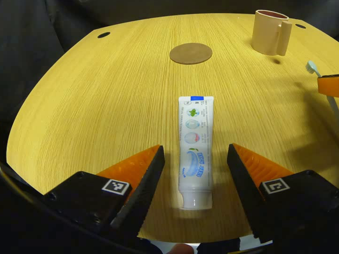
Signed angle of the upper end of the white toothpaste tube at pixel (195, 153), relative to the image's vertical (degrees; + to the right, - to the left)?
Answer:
0
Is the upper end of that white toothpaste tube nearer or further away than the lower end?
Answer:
further away
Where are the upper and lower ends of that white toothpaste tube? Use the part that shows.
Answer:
(196, 96) and (196, 209)
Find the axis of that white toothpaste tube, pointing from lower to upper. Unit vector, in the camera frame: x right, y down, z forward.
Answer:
x=0.10, y=-0.91, z=0.40
